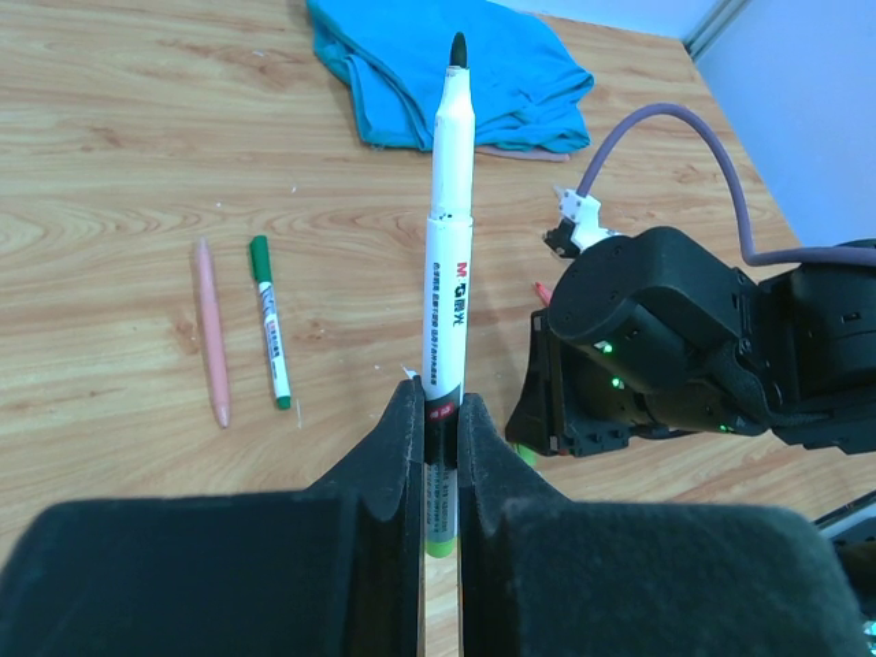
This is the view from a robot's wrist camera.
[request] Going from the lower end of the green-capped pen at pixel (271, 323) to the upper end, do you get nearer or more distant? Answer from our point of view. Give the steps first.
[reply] Ends: upper (256, 236); lower (285, 409)
Axis, lower to upper (right, down, forward): [-0.26, -0.90, 0.35]
Result: more distant
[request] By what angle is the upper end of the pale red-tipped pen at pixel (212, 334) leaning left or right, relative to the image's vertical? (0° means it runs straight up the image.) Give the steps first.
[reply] Ends: upper (201, 238); lower (224, 427)
Result: 7° left
